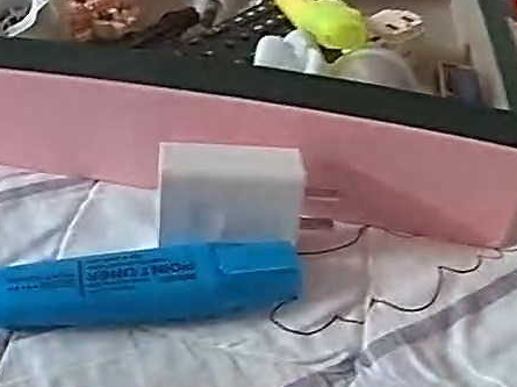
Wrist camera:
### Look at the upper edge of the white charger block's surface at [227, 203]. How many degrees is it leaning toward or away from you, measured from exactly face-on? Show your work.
Normal (right, down, forward): x=0.10, y=0.42, z=-0.90
Result: 26 deg toward me

